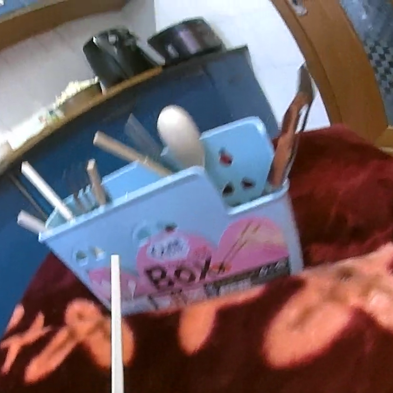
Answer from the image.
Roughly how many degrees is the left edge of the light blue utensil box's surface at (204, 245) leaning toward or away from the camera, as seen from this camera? Toward by 4 degrees
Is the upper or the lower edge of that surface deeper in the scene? Lower
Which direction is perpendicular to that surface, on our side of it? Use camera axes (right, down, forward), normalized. x=0.05, y=0.46, z=-0.89
